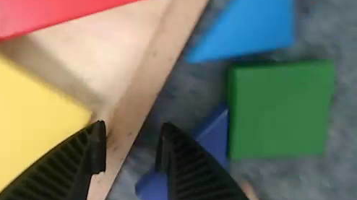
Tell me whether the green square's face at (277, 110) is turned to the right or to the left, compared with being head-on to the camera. To the right
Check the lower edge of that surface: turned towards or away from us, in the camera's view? Away from us
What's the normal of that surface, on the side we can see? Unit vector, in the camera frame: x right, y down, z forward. x=0.17, y=0.35, z=-0.92
